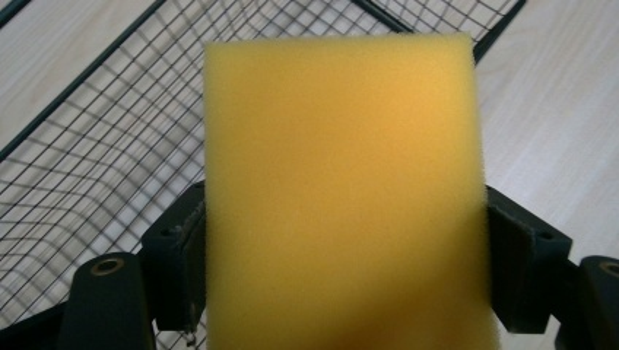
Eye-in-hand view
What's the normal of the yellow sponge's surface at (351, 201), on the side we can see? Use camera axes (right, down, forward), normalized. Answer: x=0.02, y=-0.05, z=-1.00
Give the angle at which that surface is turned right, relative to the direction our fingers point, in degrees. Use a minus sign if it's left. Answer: 1
